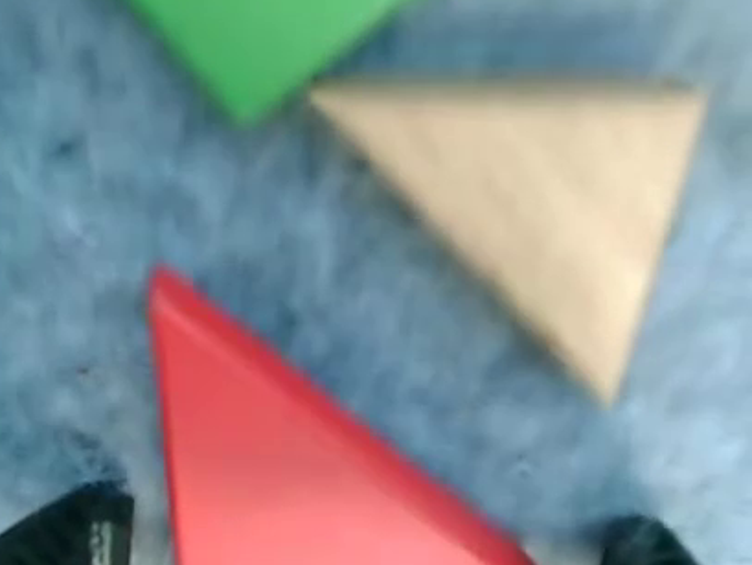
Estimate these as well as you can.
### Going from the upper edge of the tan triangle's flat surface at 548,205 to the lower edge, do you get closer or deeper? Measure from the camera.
deeper

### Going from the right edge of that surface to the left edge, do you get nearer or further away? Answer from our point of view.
nearer

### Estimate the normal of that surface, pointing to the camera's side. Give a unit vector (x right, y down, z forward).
x=0.14, y=0.47, z=-0.87

